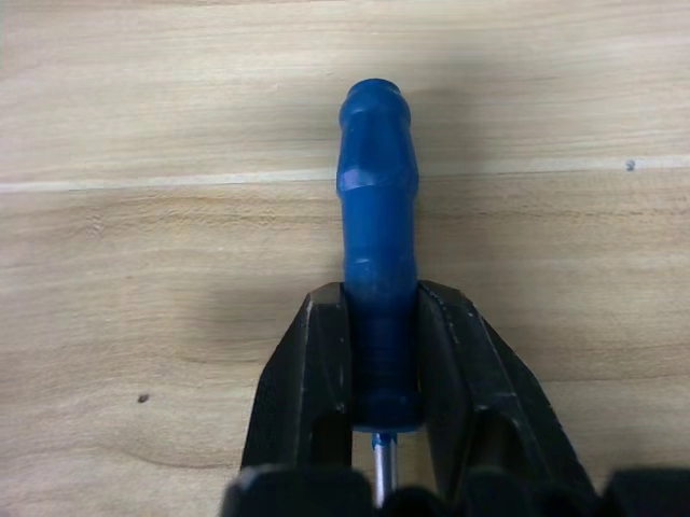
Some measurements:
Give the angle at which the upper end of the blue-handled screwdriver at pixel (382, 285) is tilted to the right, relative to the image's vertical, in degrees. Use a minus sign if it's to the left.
-2
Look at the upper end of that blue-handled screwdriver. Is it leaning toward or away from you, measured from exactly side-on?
Away.
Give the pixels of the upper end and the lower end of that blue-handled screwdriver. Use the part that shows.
(373, 79) and (390, 504)
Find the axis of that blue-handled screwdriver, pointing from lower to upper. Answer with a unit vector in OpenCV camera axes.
(-0.02, -0.97, 0.25)
